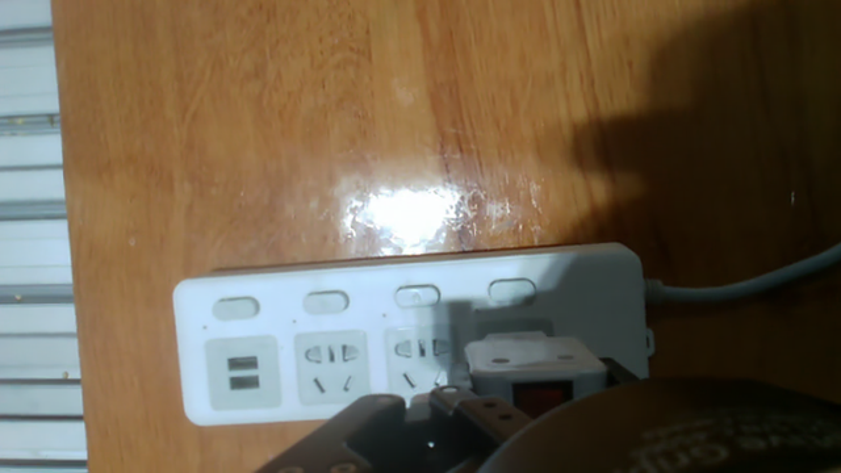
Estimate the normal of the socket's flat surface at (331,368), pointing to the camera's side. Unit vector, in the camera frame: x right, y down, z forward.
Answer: x=-0.10, y=0.08, z=-0.99
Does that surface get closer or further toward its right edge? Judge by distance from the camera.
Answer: Closer
